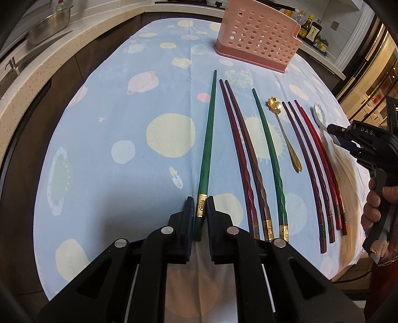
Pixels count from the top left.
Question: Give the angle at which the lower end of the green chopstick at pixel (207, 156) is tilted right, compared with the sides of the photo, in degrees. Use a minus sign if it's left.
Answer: -6

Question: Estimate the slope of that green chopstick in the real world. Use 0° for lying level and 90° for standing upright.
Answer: 1 degree.

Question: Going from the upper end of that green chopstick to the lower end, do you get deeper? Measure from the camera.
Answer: Nope.

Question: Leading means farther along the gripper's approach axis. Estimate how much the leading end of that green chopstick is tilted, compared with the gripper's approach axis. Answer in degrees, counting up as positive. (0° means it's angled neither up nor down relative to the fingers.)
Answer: 47

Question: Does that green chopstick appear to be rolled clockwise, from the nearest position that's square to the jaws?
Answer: Yep.

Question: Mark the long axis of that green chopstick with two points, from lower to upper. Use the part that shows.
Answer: (196, 241) and (215, 70)

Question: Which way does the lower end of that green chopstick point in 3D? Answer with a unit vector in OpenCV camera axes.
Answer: x=-0.12, y=0.88, z=-0.46

